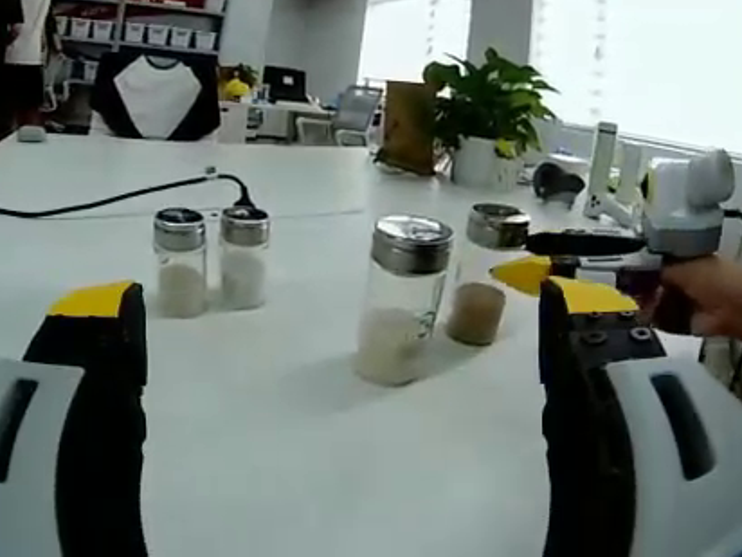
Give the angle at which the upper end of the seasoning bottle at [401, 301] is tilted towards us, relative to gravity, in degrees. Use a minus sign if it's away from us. 0
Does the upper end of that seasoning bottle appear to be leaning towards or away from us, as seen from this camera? towards
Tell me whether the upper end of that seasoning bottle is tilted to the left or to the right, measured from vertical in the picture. right
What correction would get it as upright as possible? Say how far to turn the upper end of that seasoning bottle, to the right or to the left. turn it 1° right
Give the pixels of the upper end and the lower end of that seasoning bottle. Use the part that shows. [415, 216] and [383, 385]
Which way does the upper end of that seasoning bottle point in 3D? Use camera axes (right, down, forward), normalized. x=0.12, y=-0.88, z=-0.46
